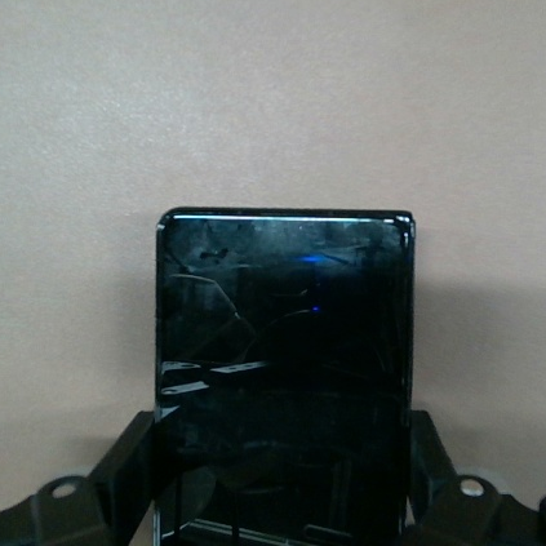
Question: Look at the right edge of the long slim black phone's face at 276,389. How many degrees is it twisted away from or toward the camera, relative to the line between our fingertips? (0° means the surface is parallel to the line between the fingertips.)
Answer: 1° toward

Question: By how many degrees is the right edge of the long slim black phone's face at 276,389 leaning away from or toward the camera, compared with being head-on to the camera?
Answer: 6° toward

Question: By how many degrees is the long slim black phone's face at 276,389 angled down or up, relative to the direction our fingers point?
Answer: 6° up

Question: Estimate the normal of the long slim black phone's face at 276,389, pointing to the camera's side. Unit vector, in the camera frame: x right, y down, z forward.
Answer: (-0.11, 0.05, -0.99)

